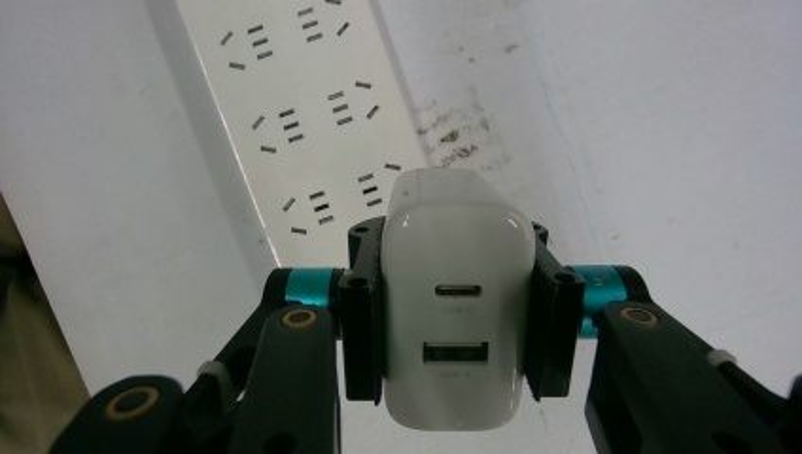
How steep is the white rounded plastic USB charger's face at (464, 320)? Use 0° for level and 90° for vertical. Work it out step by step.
Normal (right, down, forward): (0.00, 0.22, -0.97)
Up: (0.05, 0.06, -1.00)
Result: 10 degrees
